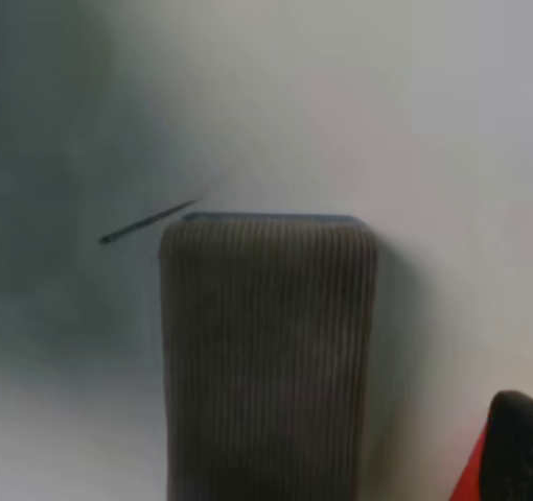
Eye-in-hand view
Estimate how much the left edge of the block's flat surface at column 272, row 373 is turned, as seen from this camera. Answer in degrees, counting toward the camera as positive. -1
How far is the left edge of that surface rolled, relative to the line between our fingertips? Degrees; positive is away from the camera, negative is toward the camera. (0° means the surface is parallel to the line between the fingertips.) 8
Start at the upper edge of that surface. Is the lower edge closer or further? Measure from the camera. further
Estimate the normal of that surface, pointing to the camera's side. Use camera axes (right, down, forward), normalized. [-0.03, 0.29, -0.96]
